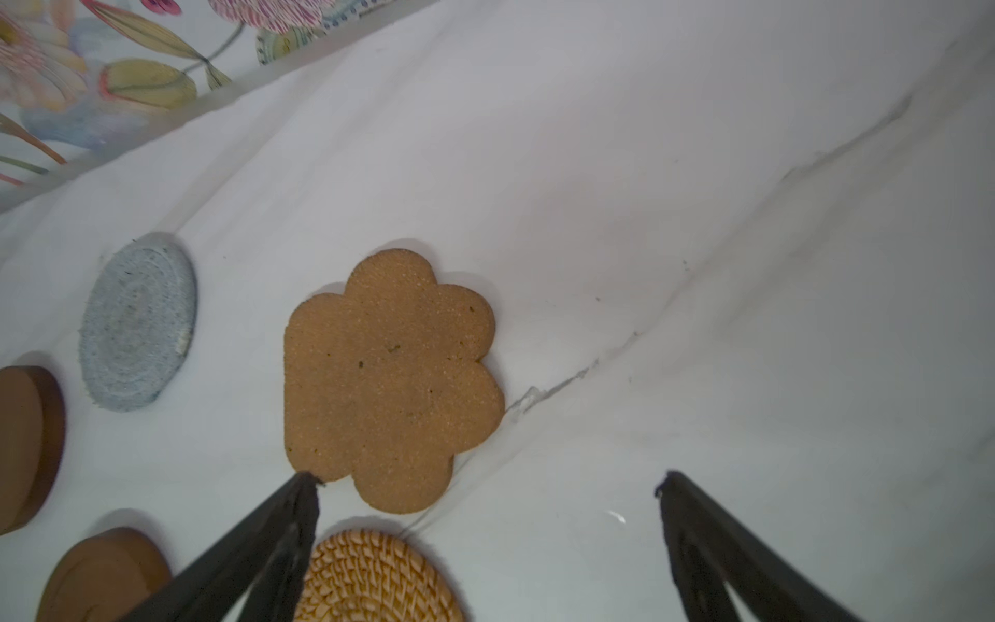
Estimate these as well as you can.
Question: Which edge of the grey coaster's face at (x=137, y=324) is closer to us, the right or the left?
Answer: the right edge

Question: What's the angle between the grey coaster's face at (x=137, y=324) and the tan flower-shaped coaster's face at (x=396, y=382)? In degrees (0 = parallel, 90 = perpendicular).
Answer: 2°

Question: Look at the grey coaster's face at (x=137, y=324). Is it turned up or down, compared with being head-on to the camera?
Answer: up

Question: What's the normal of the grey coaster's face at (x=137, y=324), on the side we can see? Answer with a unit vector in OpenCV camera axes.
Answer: x=-0.25, y=-0.11, z=-0.96

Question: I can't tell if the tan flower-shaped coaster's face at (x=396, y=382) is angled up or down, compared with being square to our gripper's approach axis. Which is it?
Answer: up

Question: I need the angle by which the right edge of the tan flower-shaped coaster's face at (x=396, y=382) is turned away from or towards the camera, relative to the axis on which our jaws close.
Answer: 16° towards the camera

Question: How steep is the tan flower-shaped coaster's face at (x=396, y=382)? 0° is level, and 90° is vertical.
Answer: 1°

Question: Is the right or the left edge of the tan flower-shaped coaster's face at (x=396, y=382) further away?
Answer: the left edge

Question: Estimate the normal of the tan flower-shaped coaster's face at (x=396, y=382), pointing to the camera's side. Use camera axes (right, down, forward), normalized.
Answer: x=-0.25, y=-0.14, z=-0.96

